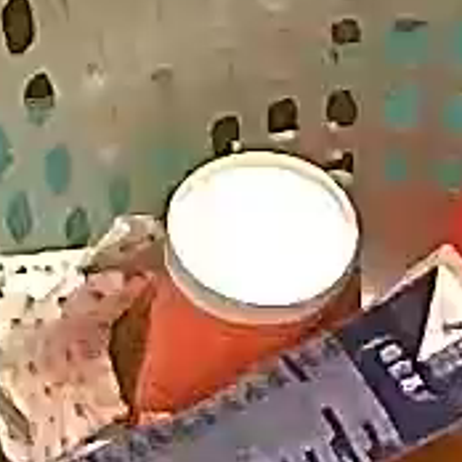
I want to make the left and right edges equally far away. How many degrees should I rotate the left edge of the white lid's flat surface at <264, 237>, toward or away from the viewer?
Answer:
Turn it 5° away from the viewer
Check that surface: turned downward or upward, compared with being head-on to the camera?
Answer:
Upward
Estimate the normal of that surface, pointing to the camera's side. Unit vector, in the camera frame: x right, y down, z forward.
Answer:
x=0.06, y=-0.39, z=-0.92
